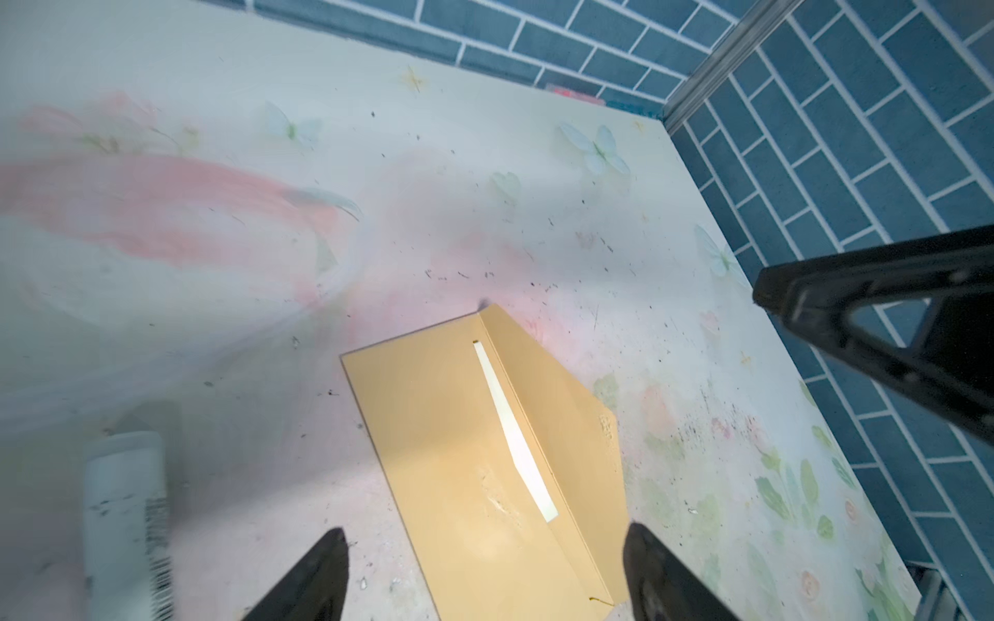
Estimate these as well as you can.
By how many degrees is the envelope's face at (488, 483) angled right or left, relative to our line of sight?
26 degrees right
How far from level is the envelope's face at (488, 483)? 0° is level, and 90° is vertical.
0 degrees
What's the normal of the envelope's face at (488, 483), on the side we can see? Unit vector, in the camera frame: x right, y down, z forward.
(0.46, -0.44, -0.77)
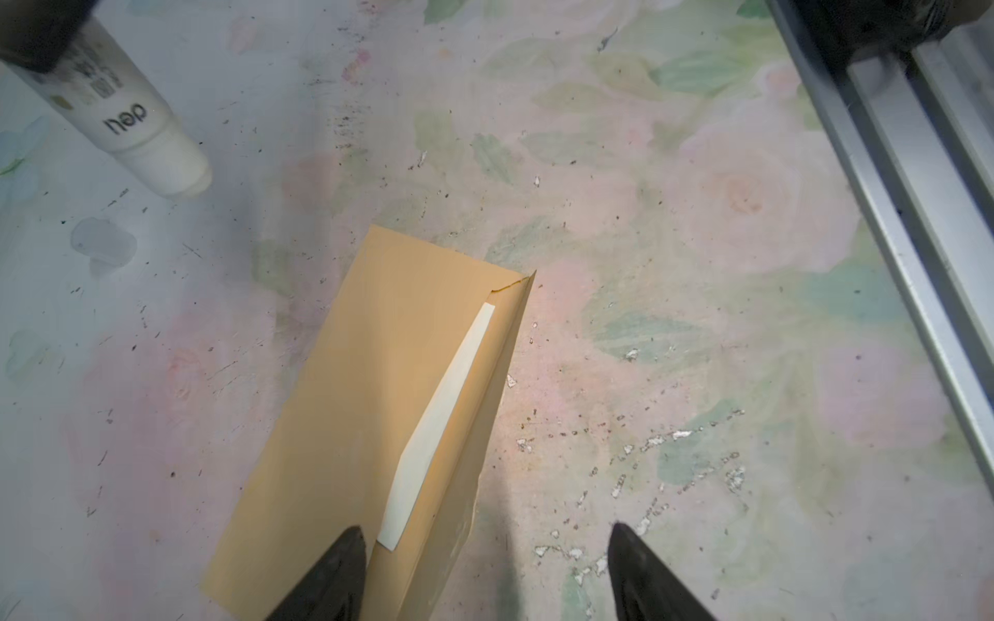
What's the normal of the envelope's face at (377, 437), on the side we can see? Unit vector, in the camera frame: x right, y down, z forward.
(-0.17, -0.31, -0.94)
